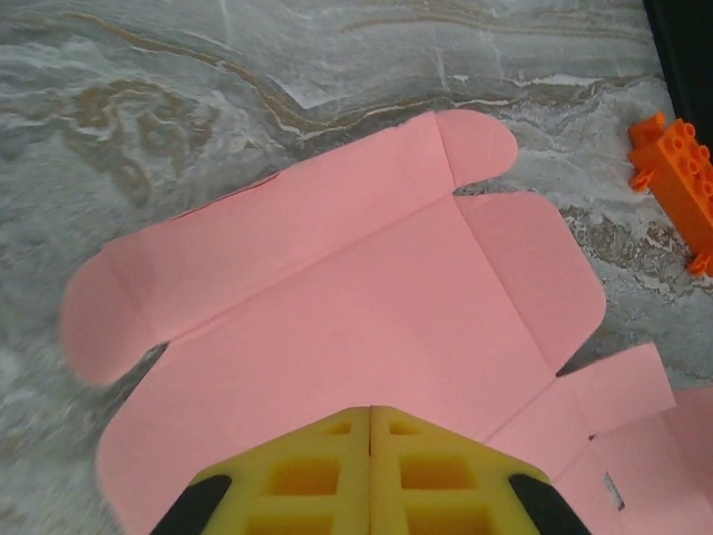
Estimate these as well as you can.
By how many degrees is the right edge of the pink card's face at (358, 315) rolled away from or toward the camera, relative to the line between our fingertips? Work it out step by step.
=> Normal (right, down, forward): x=0.35, y=-0.17, z=-0.92
Line between the fingertips: x=1.00, y=0.00, z=-0.03
Result: away by 22 degrees
